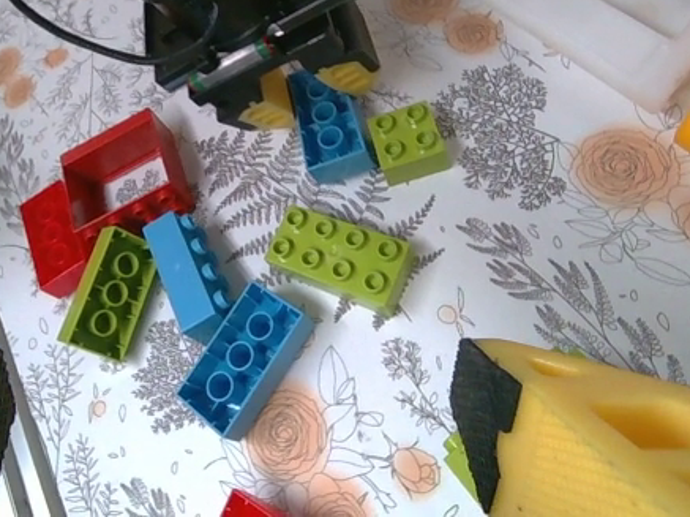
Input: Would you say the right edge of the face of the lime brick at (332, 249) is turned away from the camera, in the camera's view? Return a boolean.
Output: false
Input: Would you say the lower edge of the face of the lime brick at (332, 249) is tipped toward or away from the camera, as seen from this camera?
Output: toward
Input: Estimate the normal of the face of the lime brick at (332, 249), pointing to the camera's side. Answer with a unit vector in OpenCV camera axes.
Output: [-0.22, -0.35, -0.91]
